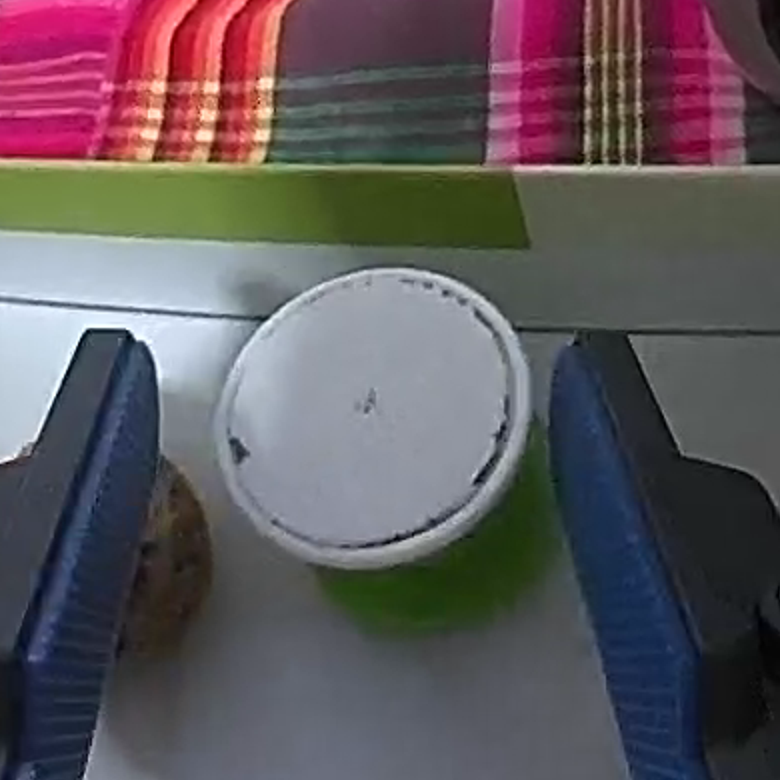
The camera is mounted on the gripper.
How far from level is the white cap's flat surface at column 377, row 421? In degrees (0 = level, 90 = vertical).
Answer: 6°
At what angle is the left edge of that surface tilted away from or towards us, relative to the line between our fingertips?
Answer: away by 17°
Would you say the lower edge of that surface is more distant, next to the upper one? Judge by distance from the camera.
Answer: no
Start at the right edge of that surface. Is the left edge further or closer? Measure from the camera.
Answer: further
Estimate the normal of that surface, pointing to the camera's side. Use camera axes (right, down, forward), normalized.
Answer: x=-0.26, y=-0.37, z=-0.89
